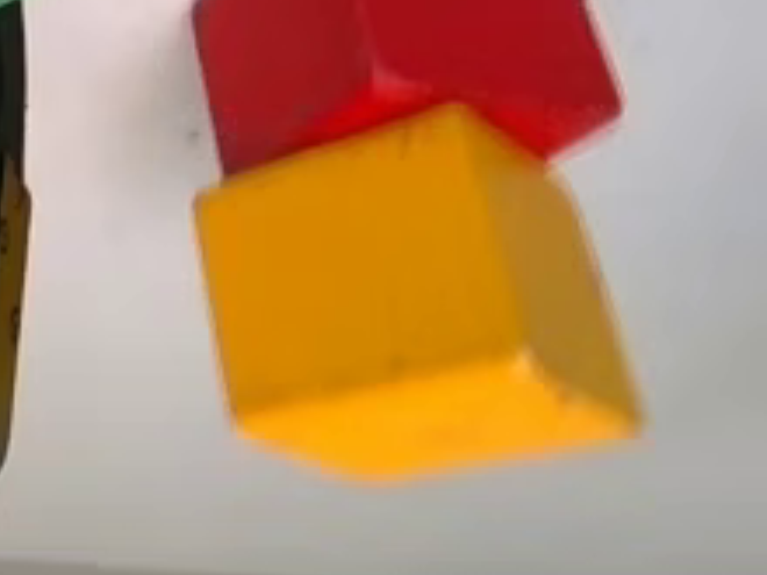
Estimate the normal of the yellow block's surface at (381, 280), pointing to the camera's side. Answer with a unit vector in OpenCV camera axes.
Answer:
x=-0.46, y=-0.22, z=-0.86
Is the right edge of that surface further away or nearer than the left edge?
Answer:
Nearer.
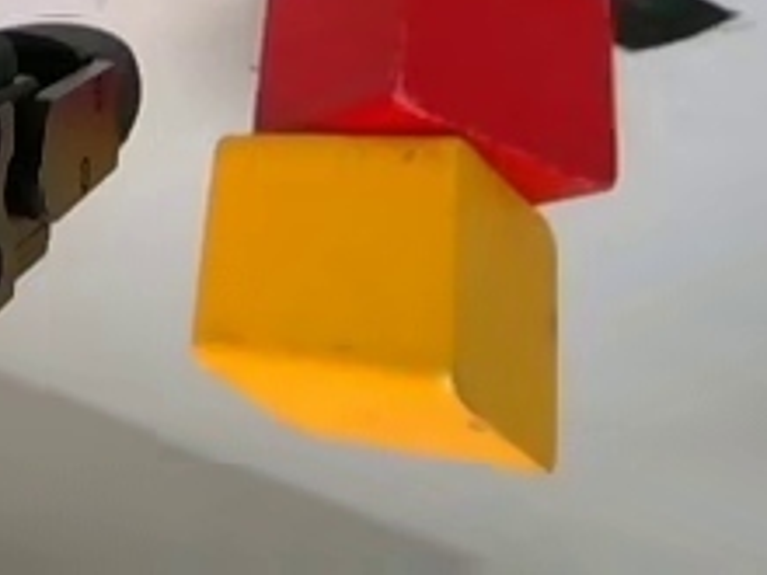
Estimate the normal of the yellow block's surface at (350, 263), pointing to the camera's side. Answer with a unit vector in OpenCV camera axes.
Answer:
x=-0.43, y=-0.30, z=-0.85
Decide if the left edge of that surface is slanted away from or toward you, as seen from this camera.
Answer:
Away from me.
